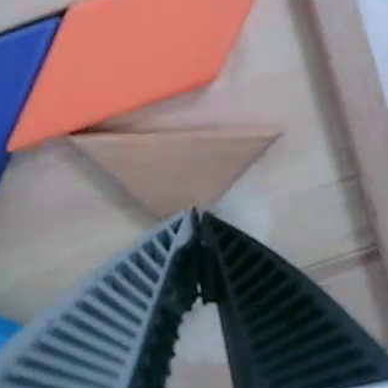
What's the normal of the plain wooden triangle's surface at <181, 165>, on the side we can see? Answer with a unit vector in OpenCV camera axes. (0.04, 0.37, -0.93)
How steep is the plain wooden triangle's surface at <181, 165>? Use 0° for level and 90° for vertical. 4°
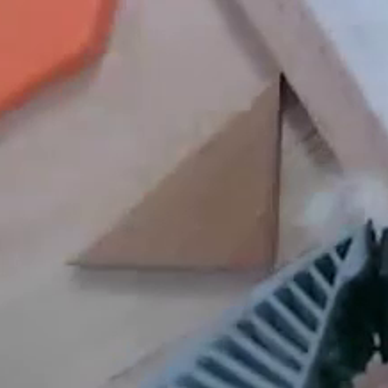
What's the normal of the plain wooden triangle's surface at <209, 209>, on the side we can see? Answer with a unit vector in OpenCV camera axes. (-0.23, 0.16, -0.96)
